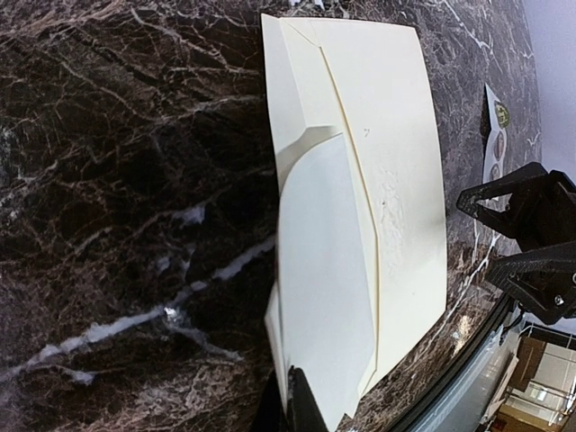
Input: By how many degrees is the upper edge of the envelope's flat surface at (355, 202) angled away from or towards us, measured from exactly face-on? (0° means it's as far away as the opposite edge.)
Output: towards by 7 deg
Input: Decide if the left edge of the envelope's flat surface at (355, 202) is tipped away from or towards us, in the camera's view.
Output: towards
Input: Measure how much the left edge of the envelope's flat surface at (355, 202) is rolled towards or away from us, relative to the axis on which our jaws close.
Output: towards by 37 deg
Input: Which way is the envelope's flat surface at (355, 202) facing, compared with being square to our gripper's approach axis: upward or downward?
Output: up
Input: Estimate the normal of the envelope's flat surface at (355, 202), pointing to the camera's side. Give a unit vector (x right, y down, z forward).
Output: x=0.61, y=0.11, z=-0.79
